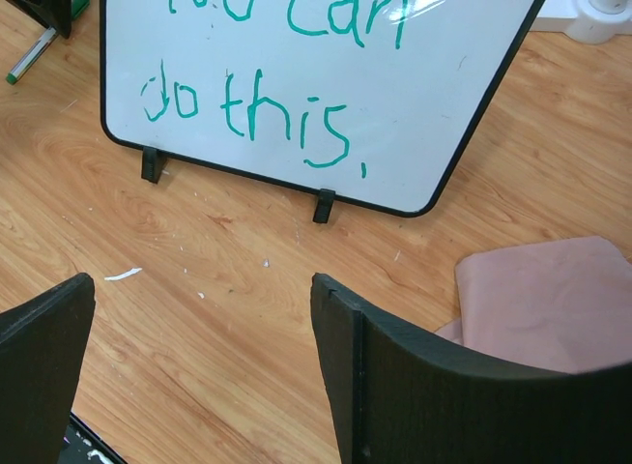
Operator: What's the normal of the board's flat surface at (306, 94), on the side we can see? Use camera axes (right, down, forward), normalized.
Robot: [-0.05, 0.54, -0.84]
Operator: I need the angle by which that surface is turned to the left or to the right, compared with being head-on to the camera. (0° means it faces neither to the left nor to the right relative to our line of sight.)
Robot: 4 deg to the left.
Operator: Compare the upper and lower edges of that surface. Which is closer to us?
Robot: The upper edge.
